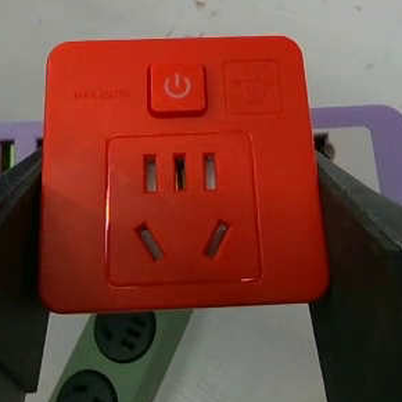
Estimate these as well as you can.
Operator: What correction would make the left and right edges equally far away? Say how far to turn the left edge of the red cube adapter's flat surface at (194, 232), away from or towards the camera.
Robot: Turn it 1° away from the camera
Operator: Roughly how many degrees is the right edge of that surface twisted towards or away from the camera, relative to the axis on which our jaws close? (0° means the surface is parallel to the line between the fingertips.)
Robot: 0°
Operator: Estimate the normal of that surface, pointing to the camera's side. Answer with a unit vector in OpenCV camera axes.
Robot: [0.03, -0.08, -1.00]
